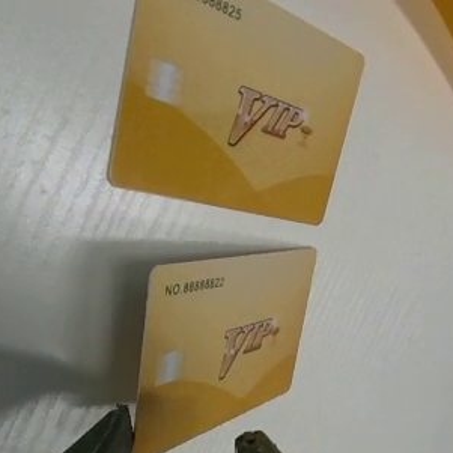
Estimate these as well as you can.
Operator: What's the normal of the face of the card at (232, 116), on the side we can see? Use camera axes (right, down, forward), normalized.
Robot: [0.67, 0.19, -0.72]
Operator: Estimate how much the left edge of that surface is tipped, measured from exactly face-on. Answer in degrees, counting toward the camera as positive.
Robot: 42
